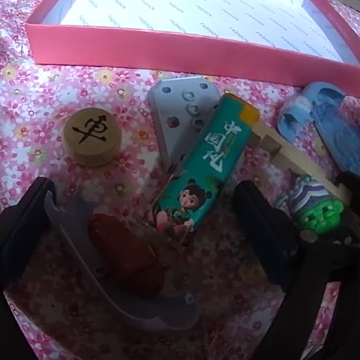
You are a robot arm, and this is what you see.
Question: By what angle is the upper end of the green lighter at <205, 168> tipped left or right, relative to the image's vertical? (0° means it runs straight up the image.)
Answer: 30° right

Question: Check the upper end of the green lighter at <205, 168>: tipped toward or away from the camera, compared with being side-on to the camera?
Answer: Away

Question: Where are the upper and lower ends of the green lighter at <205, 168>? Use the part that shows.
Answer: <242, 99> and <163, 234>

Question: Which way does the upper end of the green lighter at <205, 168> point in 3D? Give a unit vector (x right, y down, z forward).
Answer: [0.52, -0.82, 0.26]

